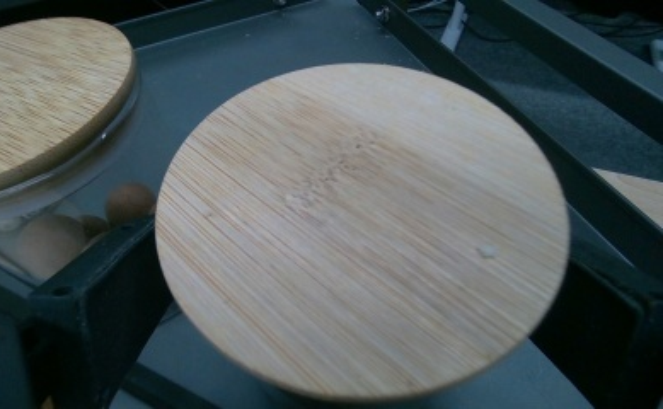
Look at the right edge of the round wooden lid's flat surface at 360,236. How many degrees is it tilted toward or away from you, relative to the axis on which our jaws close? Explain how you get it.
Normal (right, down, forward): x=-0.02, y=-0.58, z=-0.81
Line between the fingertips: x=1.00, y=0.01, z=0.09
Result: 6 deg toward me
